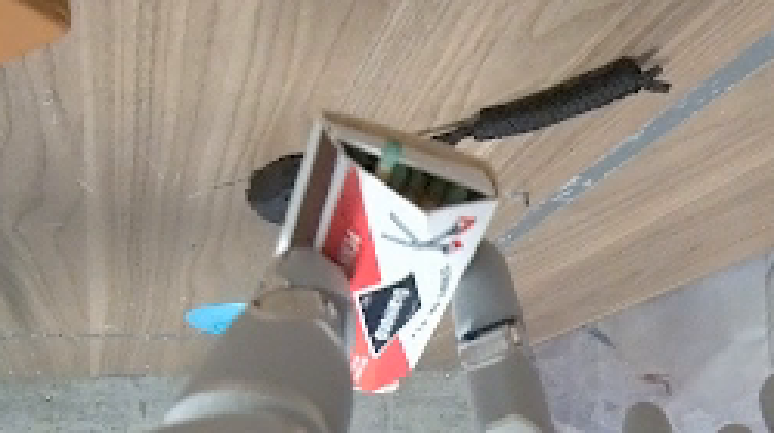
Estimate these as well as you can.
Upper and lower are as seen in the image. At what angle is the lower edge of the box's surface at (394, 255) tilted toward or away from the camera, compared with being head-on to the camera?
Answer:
40° away
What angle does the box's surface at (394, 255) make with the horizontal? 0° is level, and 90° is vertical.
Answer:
33°
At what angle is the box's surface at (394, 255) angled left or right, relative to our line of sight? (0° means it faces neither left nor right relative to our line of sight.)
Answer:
7° right
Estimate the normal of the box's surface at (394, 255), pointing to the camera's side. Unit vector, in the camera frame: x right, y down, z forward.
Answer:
(0.08, 0.60, -0.79)
